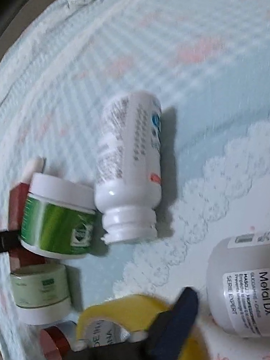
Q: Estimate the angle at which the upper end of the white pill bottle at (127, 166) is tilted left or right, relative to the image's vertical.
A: right by 2 degrees
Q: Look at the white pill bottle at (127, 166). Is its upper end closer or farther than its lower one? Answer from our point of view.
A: farther
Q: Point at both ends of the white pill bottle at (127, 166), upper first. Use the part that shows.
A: (135, 90) and (130, 242)
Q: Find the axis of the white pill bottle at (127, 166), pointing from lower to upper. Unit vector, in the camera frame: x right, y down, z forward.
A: [-0.03, -0.96, 0.26]
